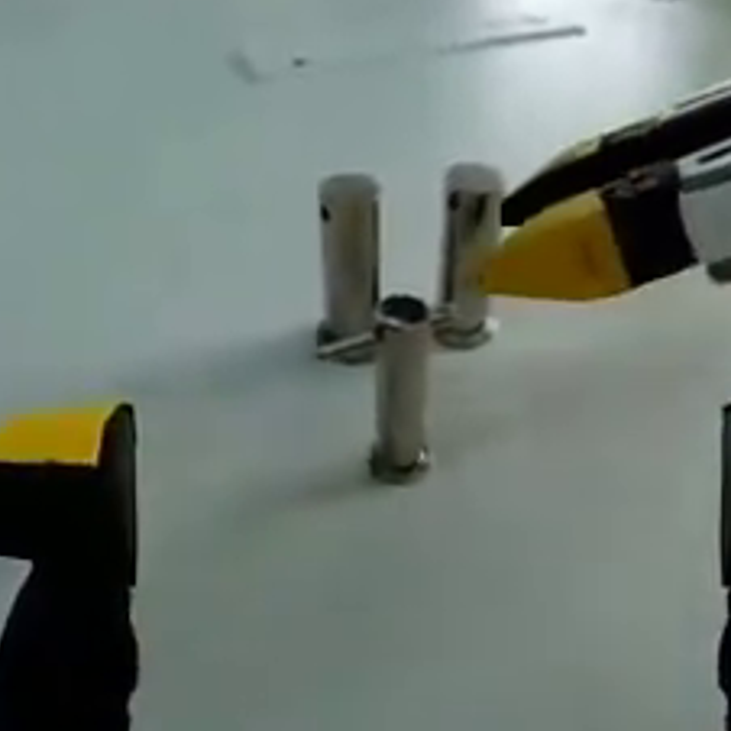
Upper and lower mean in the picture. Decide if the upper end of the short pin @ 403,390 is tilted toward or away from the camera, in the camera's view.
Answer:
Toward.
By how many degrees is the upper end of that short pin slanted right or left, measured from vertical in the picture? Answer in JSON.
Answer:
{"direction": "right", "degrees": 3}
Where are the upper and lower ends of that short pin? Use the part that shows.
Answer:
407,295 and 399,484
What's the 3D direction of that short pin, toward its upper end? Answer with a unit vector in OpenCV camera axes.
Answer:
[0.00, -0.71, -0.71]
